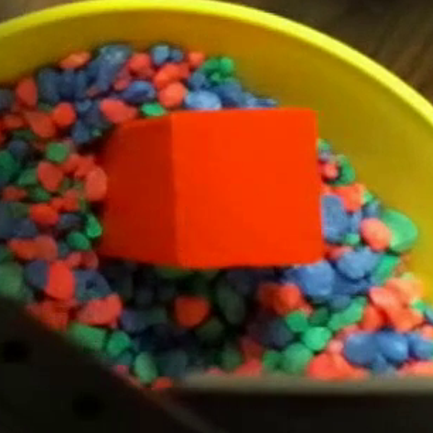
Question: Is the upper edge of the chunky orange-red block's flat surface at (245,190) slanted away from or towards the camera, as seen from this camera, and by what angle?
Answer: 0 degrees.

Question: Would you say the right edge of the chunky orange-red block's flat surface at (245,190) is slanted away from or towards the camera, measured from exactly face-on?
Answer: Away from the camera.

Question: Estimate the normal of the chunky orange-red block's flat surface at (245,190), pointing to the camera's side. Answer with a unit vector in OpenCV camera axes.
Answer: (0.38, 0.02, -0.92)

